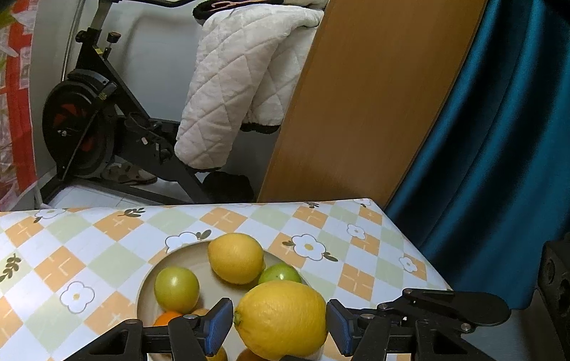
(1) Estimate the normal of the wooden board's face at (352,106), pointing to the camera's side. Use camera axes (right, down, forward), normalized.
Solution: x=-0.05, y=0.47, z=-0.88
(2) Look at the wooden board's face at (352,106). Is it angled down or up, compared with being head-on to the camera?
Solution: down
